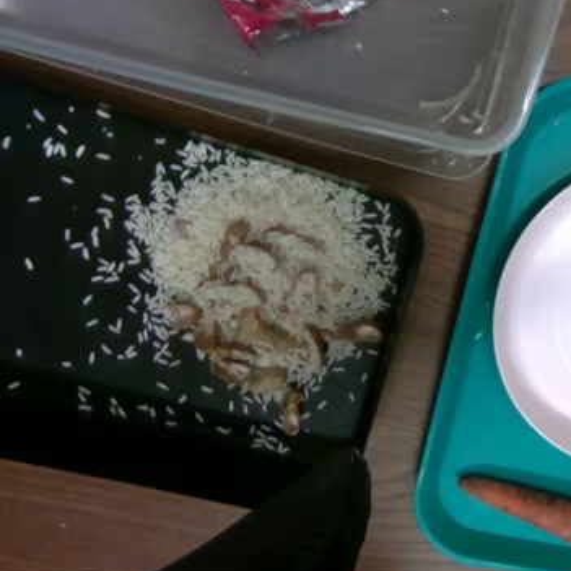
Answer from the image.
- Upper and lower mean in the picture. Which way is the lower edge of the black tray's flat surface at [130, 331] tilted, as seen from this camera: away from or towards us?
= Away
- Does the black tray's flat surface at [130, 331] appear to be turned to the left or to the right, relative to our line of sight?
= Left
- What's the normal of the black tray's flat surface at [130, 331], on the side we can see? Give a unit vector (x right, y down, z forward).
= (-0.32, 0.22, -0.92)
